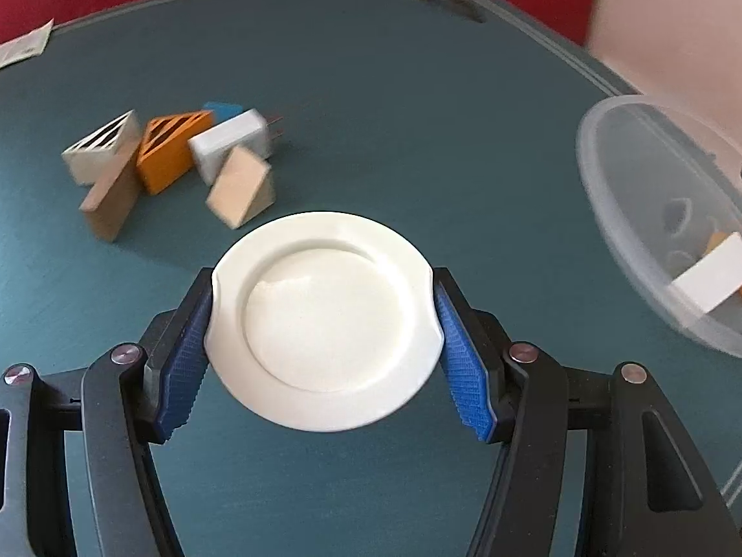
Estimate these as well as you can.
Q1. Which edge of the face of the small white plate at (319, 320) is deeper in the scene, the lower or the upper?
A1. Upper

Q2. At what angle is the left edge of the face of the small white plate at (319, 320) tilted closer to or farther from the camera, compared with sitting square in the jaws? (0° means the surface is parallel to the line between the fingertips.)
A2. 2° closer

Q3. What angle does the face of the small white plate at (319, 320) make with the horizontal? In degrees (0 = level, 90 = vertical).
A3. 6°

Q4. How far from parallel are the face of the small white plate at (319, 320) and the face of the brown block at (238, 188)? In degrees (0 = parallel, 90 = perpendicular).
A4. 43°

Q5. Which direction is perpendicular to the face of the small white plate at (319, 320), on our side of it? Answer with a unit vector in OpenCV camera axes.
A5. [0.13, -0.44, -0.89]

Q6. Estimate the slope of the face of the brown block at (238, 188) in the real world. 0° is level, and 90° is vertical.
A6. 43°

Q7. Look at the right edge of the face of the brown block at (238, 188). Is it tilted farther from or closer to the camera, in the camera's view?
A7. Closer

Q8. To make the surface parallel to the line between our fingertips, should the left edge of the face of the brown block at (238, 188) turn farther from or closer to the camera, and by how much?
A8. Turn it 30° closer to the camera

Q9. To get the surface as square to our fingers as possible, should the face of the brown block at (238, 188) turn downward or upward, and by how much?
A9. Turn it 26° down

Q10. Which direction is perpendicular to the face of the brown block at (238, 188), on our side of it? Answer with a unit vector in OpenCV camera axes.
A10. [-0.39, 0.07, -0.92]

